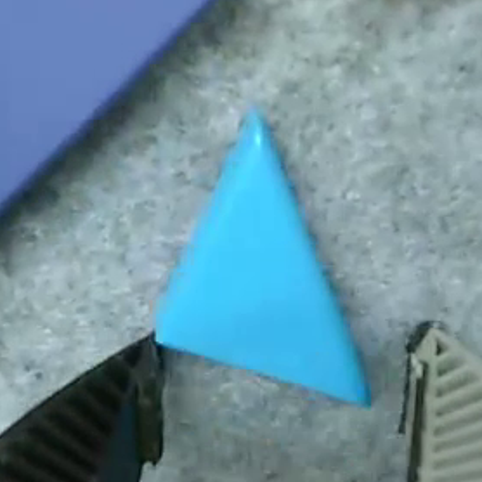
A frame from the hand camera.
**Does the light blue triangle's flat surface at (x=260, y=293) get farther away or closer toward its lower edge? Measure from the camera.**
farther away

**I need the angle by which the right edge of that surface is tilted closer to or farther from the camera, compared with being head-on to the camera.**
farther from the camera by 4 degrees

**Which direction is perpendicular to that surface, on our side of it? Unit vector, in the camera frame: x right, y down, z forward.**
[0.03, 0.48, -0.88]

